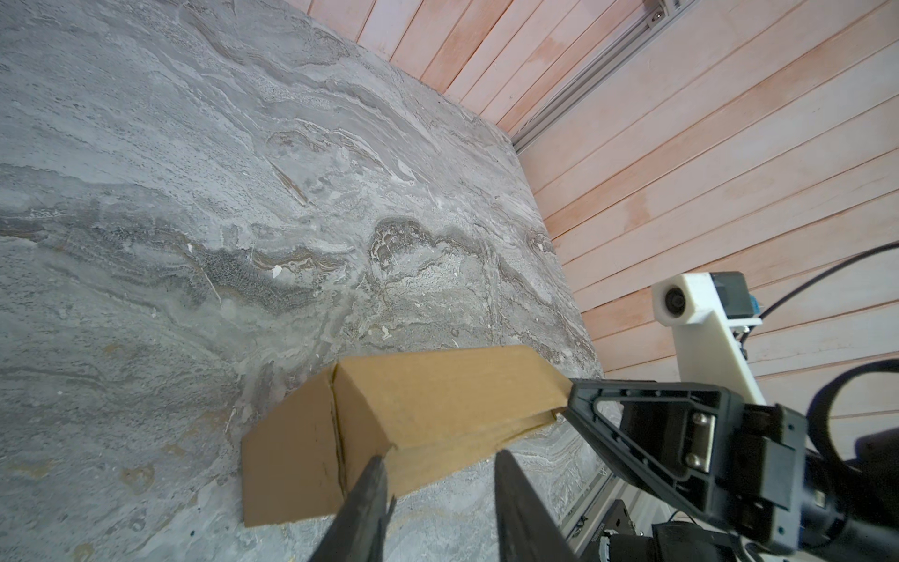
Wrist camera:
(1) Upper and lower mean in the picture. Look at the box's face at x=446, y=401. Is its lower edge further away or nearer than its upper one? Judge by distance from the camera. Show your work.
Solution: Normal (right, down, forward): [0.41, -0.85, -0.33]
Result: Nearer
